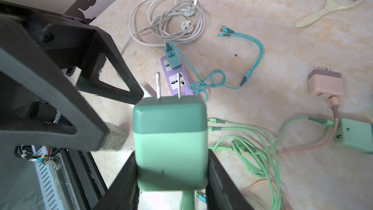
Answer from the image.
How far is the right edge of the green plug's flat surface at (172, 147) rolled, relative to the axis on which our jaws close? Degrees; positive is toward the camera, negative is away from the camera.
3
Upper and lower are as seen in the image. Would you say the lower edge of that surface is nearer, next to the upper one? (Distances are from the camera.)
no
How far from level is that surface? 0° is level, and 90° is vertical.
35°
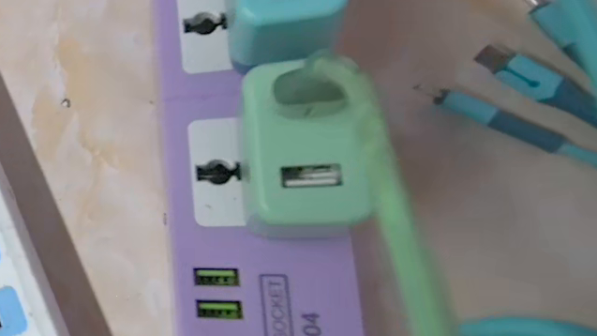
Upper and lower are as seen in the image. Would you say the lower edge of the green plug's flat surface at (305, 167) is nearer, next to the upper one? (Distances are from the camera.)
yes
